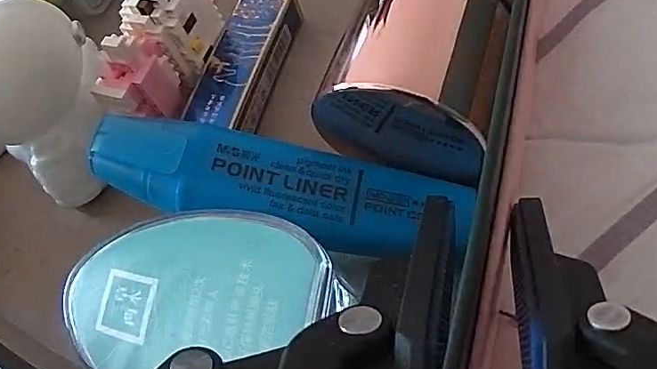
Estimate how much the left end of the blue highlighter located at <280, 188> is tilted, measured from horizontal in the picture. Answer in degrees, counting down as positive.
-13
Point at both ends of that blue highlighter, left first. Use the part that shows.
<91, 138> and <473, 225>
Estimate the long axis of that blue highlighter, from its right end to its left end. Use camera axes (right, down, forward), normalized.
[-0.98, -0.20, 0.06]
